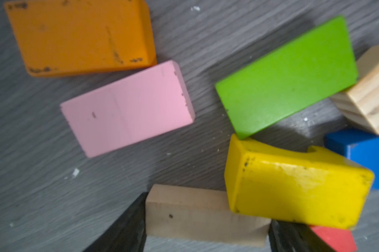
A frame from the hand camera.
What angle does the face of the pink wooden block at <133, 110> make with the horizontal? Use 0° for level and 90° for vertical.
1 deg
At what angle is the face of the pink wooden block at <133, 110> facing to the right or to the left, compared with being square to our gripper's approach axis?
left by 2 deg
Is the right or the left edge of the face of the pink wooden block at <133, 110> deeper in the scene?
left
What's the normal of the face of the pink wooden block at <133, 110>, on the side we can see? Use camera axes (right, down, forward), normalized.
(-0.13, 0.28, -0.95)
